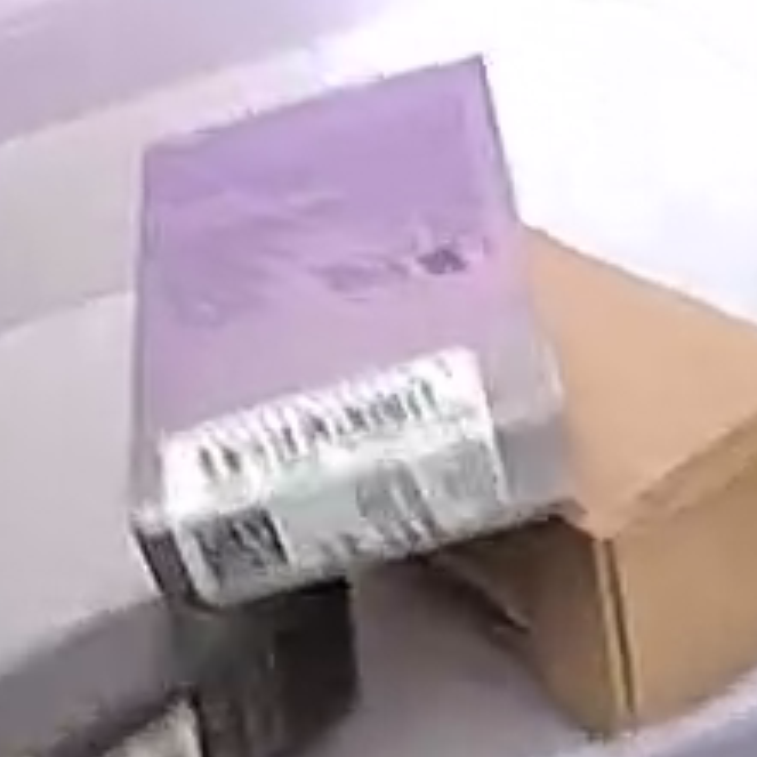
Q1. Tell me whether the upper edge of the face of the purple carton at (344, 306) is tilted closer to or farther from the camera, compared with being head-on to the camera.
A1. Farther.

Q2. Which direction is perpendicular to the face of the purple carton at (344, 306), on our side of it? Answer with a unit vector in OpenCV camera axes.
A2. [-0.21, -0.79, -0.57]

